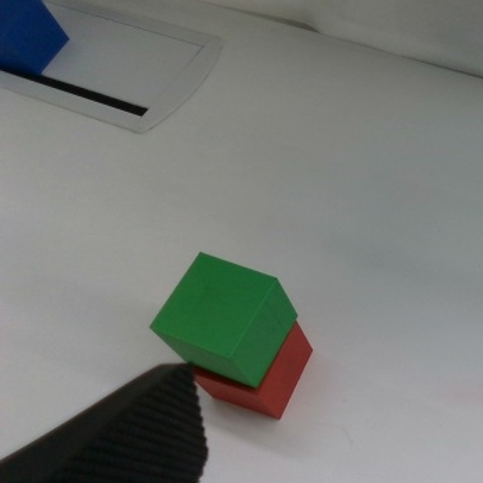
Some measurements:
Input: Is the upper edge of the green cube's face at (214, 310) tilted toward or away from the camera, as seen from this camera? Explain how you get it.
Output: Normal (right, down, forward): (-0.26, -0.48, -0.84)
Result: away from the camera
